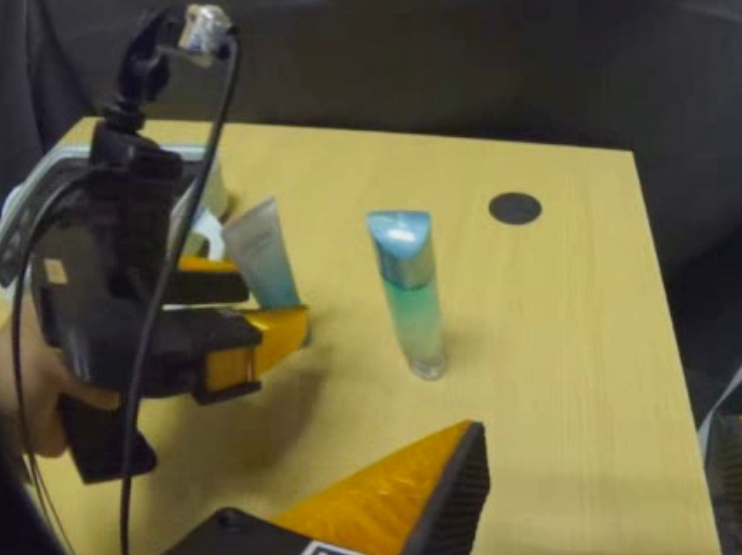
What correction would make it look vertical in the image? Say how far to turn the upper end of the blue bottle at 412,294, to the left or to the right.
Turn it 10° to the right.
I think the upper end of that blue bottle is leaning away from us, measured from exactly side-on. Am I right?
No.
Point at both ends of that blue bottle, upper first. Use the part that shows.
399,209 and 429,378
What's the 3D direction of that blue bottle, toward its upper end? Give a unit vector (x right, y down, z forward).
(-0.14, -0.67, -0.73)
